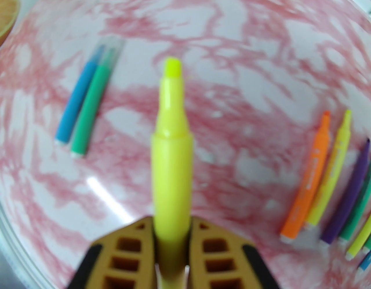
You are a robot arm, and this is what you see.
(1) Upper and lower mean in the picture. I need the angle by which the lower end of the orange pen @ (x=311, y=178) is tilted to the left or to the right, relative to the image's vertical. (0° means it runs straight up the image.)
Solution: 18 degrees to the left.
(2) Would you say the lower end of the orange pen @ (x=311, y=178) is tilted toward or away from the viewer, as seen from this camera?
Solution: Toward the viewer.
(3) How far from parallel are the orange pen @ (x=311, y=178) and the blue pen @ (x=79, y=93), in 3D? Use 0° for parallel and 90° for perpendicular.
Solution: 5 degrees.
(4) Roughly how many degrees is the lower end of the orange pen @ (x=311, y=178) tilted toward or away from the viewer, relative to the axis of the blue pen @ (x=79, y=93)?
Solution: 3 degrees toward the viewer.
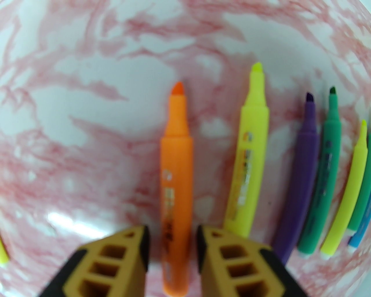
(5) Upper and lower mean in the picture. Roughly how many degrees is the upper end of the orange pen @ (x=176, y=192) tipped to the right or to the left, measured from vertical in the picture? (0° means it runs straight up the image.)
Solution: 1 degree to the right.
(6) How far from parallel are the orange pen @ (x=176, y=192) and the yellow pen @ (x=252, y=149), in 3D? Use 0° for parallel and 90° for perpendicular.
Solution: 8 degrees.
